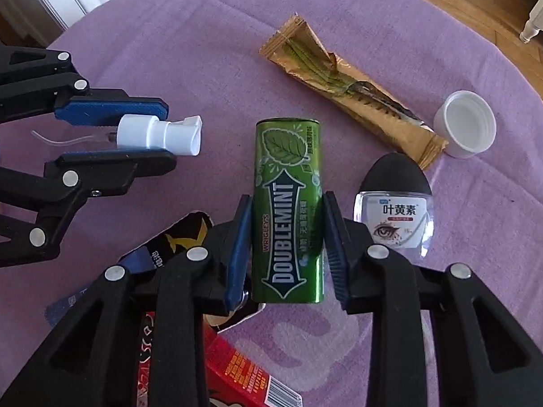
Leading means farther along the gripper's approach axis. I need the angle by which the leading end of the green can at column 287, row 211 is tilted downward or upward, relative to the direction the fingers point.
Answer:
55 degrees up
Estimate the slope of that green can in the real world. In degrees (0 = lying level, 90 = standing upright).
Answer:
1 degree
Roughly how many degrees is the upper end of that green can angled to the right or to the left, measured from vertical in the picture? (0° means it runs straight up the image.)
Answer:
1 degree right
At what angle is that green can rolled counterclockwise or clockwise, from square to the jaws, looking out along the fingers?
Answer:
1 degree CW
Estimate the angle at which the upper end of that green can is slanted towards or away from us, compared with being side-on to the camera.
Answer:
5 degrees away
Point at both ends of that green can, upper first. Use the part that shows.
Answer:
column 288, row 118 and column 286, row 303
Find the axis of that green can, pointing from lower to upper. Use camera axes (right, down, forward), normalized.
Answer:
[0.02, -0.99, 0.10]
